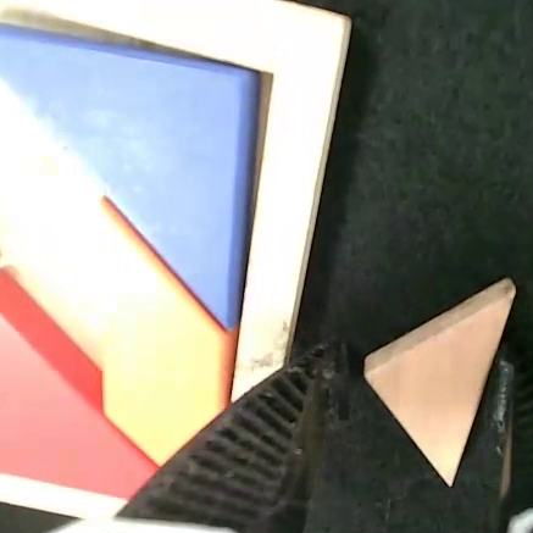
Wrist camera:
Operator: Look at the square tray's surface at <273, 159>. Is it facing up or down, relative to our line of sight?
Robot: Down
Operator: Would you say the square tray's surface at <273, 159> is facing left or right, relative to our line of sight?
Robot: Left
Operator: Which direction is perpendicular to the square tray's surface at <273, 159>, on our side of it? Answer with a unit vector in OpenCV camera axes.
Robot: [-0.24, 0.39, -0.89]
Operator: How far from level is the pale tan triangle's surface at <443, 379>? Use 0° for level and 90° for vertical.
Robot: 1 deg
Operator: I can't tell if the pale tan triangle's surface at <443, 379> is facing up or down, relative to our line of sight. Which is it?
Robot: Down
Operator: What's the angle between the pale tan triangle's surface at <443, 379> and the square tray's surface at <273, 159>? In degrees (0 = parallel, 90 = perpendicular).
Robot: 2 deg
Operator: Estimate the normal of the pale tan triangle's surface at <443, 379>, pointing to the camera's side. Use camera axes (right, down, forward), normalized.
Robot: [-0.22, 0.41, -0.89]
